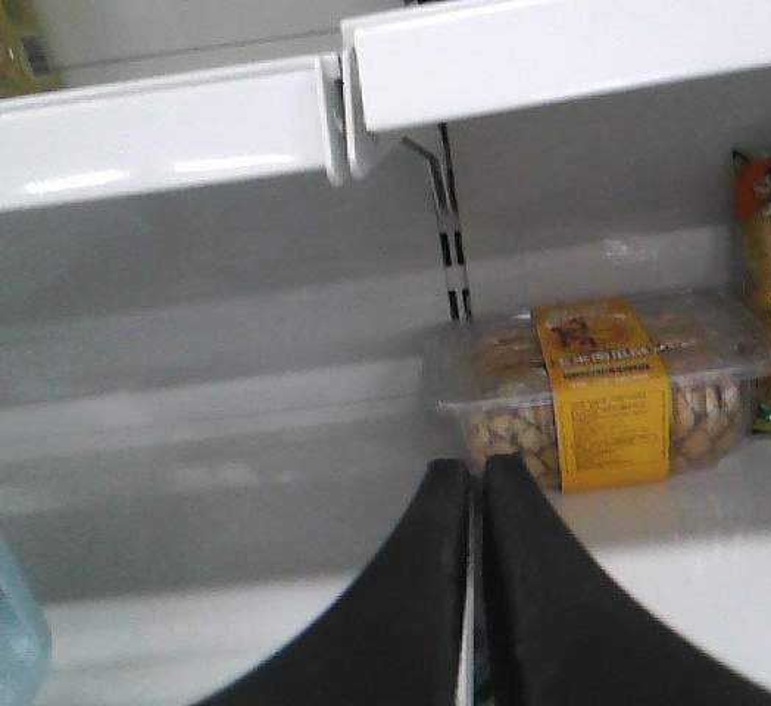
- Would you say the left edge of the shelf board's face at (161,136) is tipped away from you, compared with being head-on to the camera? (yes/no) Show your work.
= Normal (right, down, forward): [-0.17, 0.04, -0.98]
Result: yes
